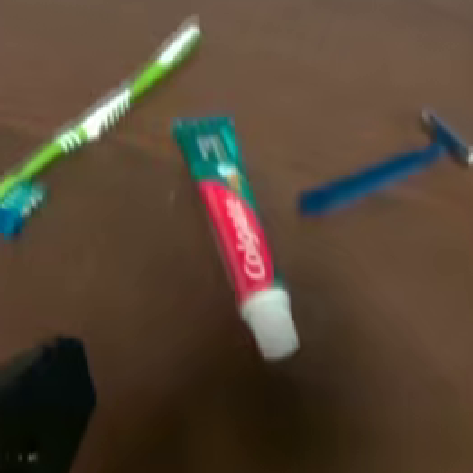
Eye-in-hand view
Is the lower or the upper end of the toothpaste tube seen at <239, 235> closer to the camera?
Lower.
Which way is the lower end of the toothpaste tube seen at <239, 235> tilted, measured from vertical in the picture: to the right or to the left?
Right.
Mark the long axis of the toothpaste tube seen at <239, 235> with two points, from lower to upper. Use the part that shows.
<283, 358> and <197, 114>
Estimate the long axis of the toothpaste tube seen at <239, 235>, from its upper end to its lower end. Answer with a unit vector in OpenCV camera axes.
x=0.27, y=0.77, z=-0.58
